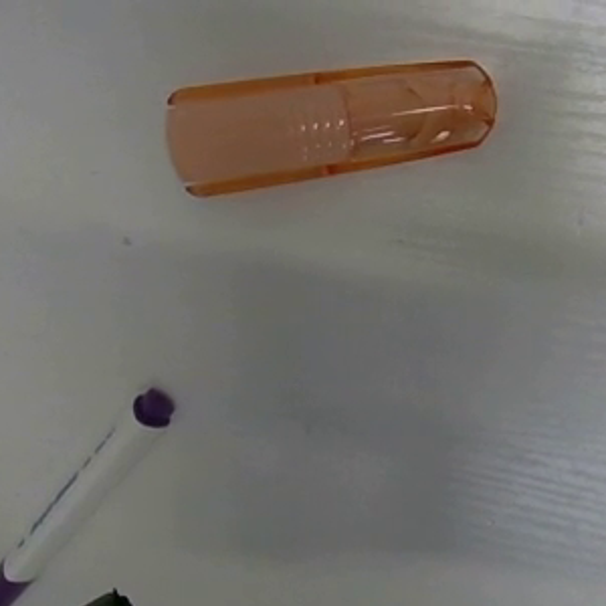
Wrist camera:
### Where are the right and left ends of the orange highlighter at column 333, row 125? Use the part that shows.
column 496, row 99 and column 171, row 151

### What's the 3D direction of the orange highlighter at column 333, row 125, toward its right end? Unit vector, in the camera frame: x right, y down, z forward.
(0.96, -0.13, -0.23)

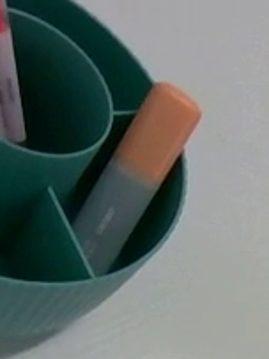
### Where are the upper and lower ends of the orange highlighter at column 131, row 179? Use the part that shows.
column 181, row 89 and column 83, row 266

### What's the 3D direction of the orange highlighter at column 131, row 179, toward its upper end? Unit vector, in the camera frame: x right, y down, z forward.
(0.50, -0.86, -0.13)

